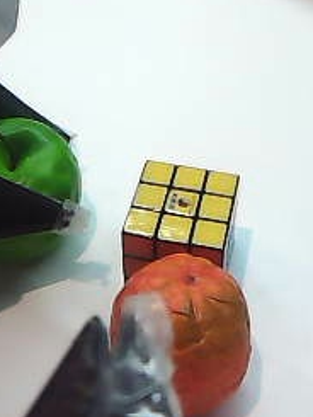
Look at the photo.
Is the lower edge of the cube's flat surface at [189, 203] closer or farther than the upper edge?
closer
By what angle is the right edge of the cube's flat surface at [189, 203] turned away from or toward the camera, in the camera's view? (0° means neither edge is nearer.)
2° away
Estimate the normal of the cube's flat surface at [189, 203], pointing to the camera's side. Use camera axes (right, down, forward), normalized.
x=-0.01, y=-0.66, z=-0.75
